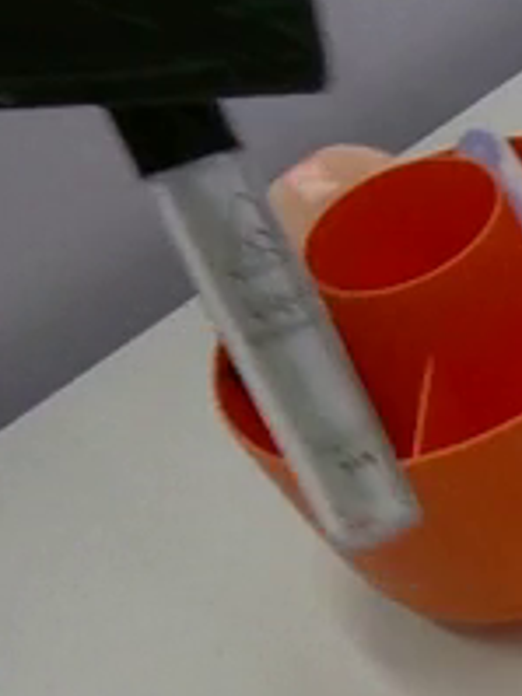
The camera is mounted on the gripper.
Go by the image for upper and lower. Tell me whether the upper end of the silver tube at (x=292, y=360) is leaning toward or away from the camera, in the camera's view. Toward
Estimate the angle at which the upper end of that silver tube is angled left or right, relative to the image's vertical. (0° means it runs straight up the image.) 27° left
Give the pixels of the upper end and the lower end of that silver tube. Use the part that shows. (x=189, y=161) and (x=386, y=541)
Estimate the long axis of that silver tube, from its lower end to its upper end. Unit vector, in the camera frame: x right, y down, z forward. [-0.41, -0.88, -0.24]
